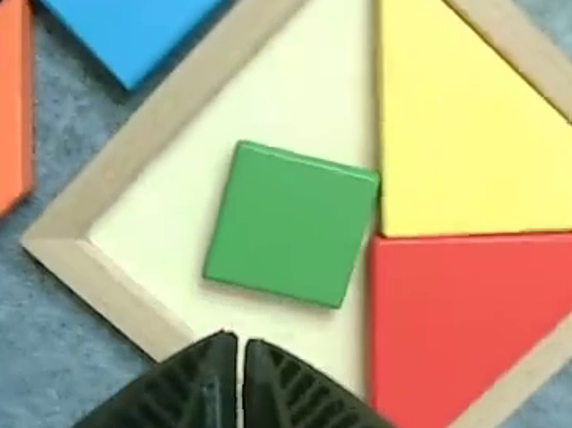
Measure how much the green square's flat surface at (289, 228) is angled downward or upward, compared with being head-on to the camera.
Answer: downward by 8 degrees
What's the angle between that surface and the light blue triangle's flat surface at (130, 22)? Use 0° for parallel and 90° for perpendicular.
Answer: 4 degrees
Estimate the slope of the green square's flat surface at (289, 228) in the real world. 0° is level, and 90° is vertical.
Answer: 2 degrees
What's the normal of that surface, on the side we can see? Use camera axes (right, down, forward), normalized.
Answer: (-0.02, 0.12, -0.99)
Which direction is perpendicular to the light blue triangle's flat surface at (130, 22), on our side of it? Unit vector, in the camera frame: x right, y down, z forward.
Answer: (0.05, 0.10, -0.99)
